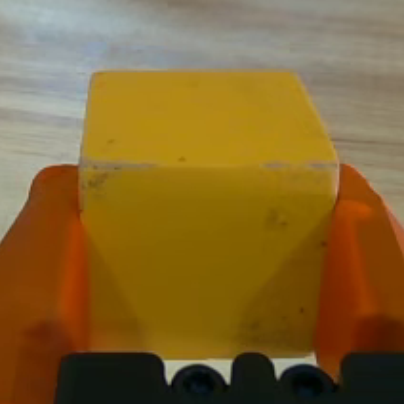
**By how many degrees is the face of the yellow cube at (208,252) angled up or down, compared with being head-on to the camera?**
Down by 35°

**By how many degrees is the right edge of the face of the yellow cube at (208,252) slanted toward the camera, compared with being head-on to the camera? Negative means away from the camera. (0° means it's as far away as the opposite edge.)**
-4

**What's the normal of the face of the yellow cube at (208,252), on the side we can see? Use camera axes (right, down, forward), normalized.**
x=0.06, y=0.51, z=-0.86

